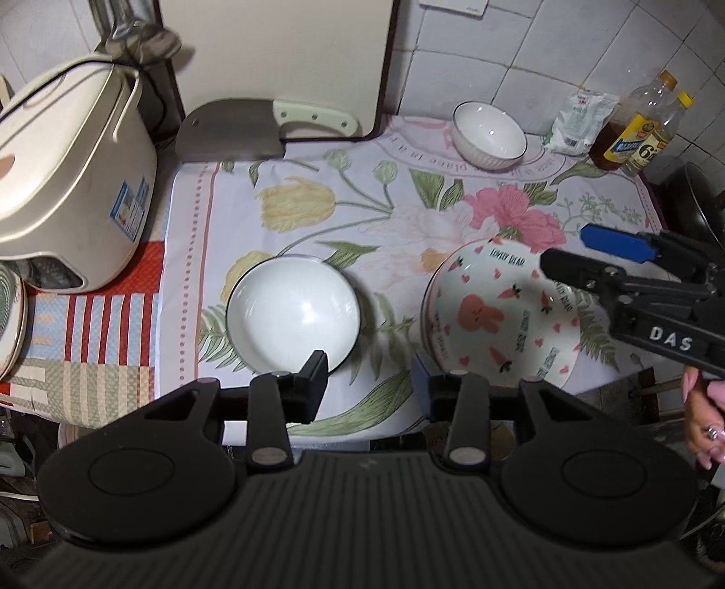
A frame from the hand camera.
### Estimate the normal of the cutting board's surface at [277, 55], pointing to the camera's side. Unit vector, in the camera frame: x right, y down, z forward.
(0.09, 0.89, -0.44)

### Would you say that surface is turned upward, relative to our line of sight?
no

